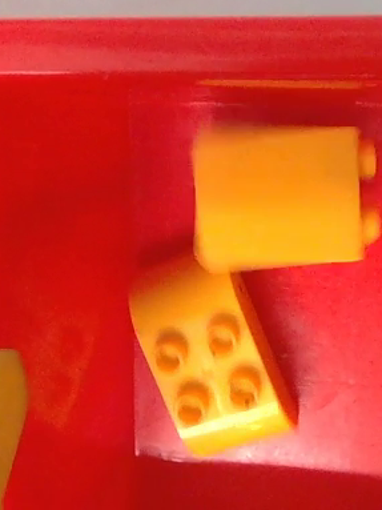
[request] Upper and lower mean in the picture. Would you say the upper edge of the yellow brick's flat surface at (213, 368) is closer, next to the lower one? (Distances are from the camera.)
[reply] Yes.
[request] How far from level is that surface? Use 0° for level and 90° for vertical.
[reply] 4 degrees.
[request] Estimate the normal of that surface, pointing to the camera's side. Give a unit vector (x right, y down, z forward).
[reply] [-0.16, 0.16, -0.97]
